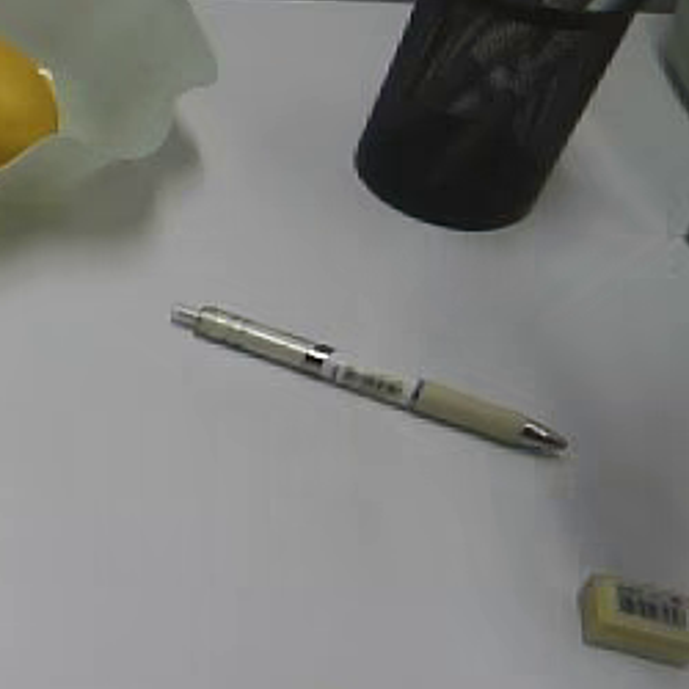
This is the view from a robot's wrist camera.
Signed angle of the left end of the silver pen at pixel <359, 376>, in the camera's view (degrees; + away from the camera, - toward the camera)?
0
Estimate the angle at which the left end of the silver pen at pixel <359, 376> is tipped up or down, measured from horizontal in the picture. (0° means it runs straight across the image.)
19° up
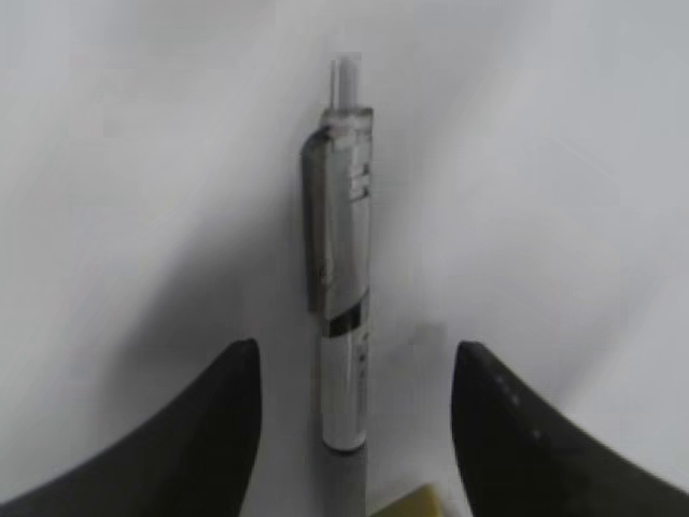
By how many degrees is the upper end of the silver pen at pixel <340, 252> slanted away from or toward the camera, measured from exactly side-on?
21° toward
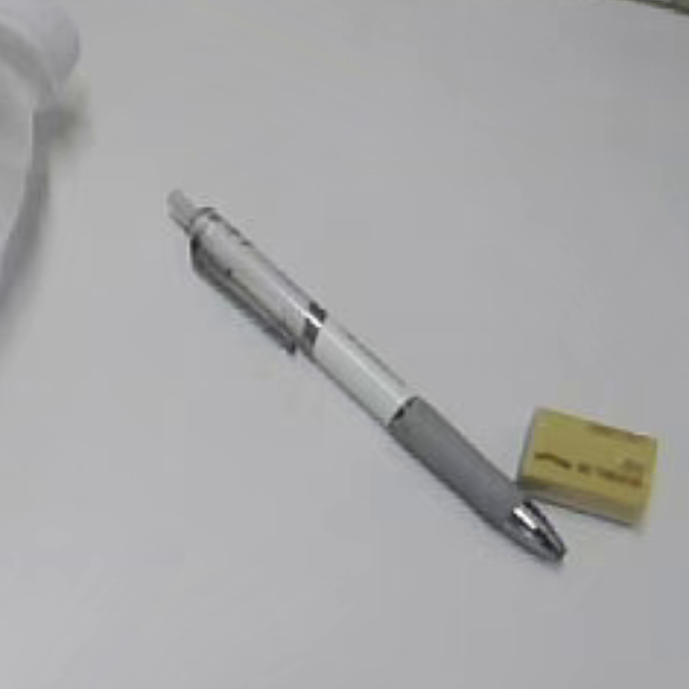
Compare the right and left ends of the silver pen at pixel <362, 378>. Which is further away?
left
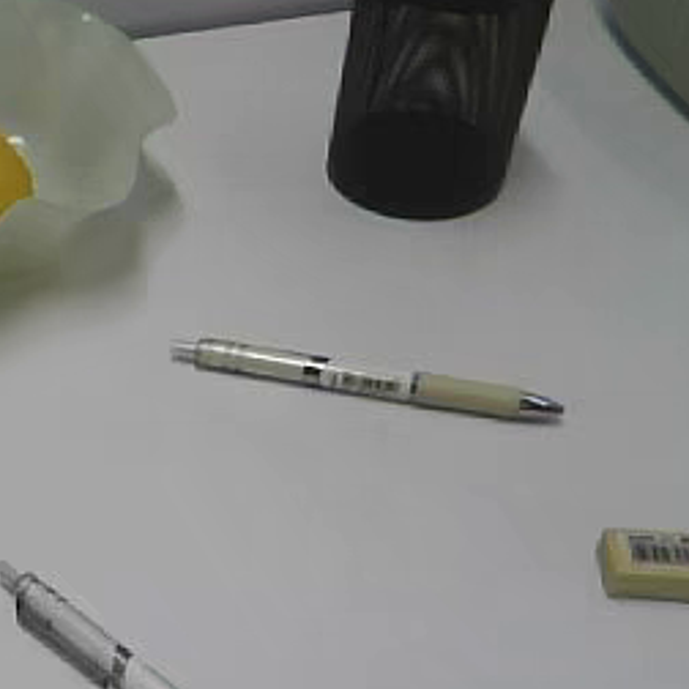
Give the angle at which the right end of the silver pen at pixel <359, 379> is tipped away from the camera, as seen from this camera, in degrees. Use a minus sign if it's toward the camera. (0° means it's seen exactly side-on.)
-1
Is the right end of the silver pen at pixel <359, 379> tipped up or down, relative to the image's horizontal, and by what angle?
10° down
